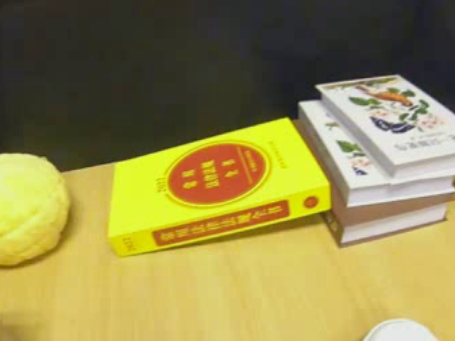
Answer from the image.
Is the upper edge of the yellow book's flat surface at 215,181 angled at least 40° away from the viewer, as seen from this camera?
yes
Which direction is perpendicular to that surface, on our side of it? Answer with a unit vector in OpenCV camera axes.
[-0.22, -0.77, -0.60]
